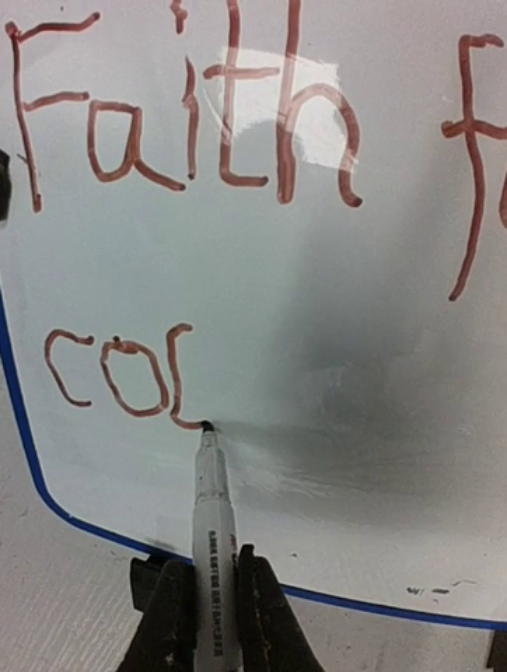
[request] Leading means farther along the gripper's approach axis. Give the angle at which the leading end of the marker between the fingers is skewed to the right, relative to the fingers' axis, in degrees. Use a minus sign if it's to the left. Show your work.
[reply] Ends: upper (210, 421); lower (218, 671)
Axis, lower to upper (right, down, forward): (-0.10, -0.41, 0.91)
Fingers: (-0.08, -0.44, 0.89)
Result: -1
